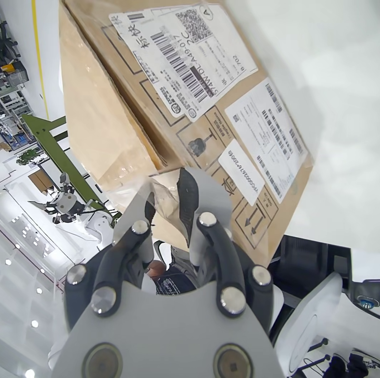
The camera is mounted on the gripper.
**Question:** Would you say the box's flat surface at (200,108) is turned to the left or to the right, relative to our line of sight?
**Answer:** Right

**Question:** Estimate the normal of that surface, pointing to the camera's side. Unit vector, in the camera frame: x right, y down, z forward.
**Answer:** (0.52, -0.06, -0.85)

